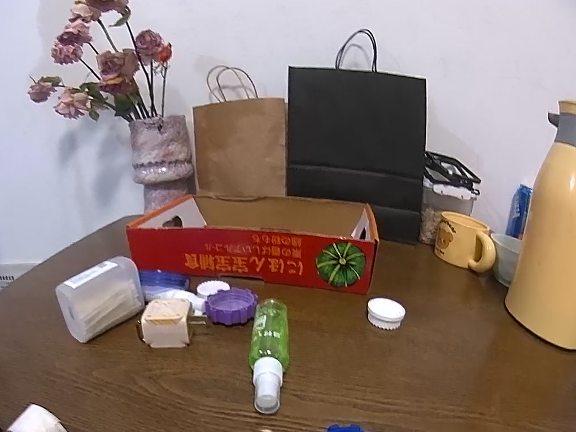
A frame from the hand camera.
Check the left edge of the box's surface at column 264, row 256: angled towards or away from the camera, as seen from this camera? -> away
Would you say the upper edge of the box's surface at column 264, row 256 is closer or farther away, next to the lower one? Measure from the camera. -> closer
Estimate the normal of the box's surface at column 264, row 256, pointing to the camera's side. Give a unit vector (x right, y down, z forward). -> (-0.16, 0.28, -0.95)
